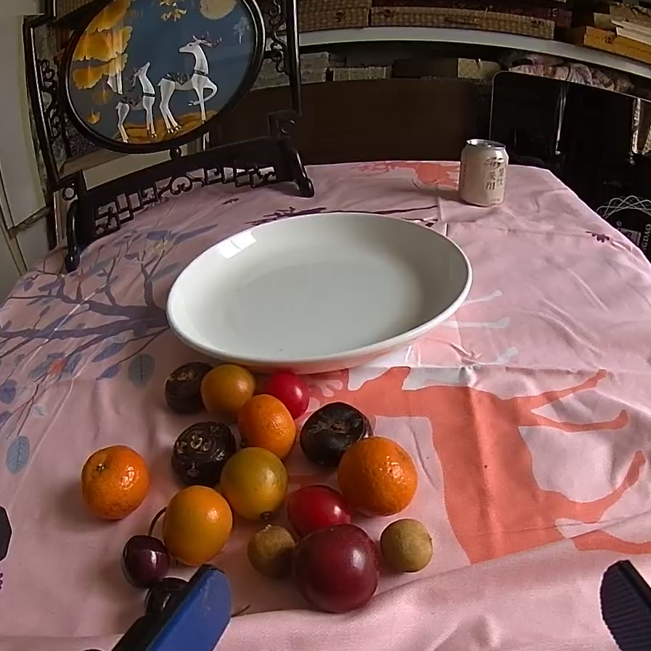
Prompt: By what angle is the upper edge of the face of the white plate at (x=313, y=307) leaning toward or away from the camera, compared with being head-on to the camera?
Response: away by 58°

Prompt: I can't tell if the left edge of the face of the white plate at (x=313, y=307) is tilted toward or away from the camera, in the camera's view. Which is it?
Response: away

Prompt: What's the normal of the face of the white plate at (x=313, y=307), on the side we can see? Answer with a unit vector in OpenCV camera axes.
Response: [-0.09, -0.82, -0.56]

